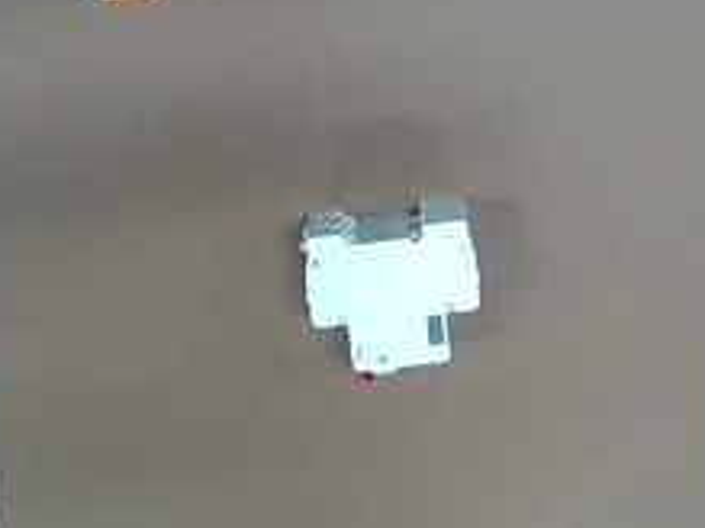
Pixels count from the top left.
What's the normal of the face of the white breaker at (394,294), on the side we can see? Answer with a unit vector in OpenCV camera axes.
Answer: x=-0.03, y=0.36, z=-0.93
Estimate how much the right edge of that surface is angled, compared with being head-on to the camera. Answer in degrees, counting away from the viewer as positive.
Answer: 0
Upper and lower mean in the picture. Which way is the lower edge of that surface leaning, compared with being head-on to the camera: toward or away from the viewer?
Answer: Away.
